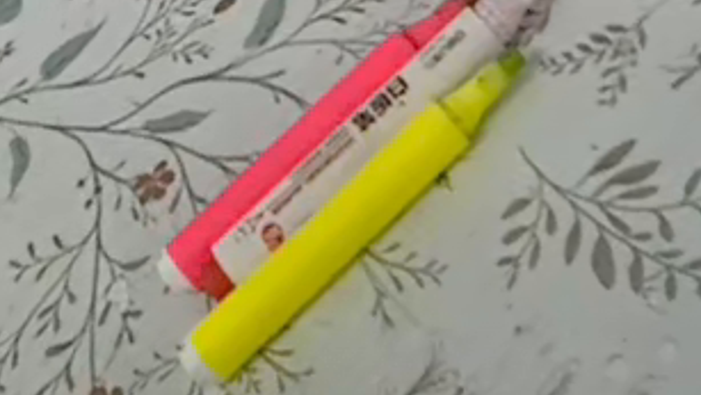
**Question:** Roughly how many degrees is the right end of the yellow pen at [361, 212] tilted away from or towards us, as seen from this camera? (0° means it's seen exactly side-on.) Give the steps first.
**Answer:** Ends: right [523, 58]; left [197, 367]
Axis, left to right (right, down, forward): [0.75, -0.66, -0.02]
Result: towards by 1 degree

